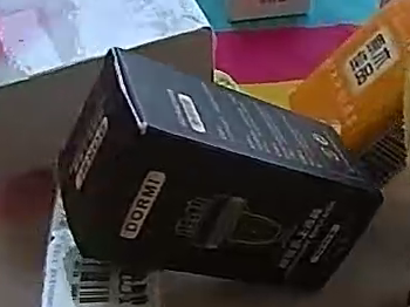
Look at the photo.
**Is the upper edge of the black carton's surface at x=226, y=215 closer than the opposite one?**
Yes.

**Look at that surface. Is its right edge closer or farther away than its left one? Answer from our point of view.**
Farther away.

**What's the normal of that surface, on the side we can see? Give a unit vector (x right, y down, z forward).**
x=0.31, y=0.55, z=-0.78

